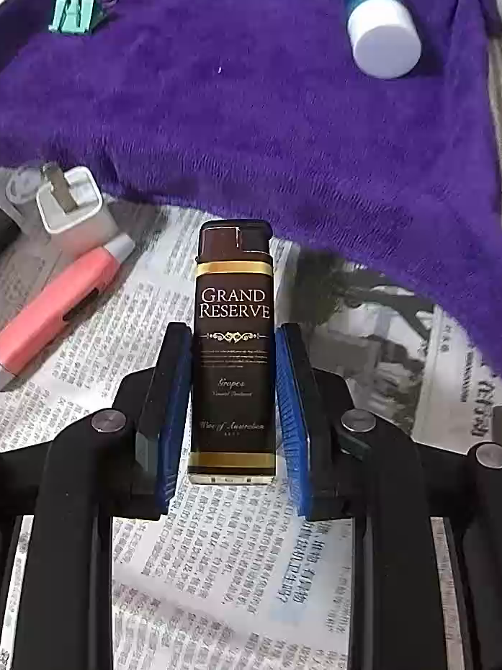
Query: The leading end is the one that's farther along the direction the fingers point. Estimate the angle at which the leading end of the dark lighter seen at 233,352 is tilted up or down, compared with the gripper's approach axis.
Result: 43° up
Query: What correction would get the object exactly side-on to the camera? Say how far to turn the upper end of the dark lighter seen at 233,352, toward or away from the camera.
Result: Turn it 17° toward the camera
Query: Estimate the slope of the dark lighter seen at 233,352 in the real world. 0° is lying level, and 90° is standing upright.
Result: 0°
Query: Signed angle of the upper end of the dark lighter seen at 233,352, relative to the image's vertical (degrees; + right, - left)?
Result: -1
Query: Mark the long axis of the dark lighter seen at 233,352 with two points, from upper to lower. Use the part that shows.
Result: 230,219 and 236,484
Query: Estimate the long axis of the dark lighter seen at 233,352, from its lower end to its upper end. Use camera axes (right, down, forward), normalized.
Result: (-0.04, -0.95, 0.31)
